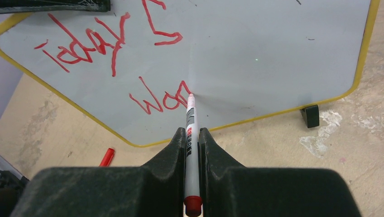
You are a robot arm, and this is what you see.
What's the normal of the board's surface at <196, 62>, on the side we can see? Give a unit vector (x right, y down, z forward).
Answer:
[-0.01, 0.75, -0.66]
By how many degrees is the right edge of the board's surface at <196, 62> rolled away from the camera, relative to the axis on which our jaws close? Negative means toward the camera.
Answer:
0
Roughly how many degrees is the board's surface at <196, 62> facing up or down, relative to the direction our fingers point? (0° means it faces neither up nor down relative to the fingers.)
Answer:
down by 3 deg
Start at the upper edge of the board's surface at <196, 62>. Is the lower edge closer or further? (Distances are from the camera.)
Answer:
further
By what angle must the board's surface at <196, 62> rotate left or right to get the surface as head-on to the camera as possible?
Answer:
turn it left by 1 deg
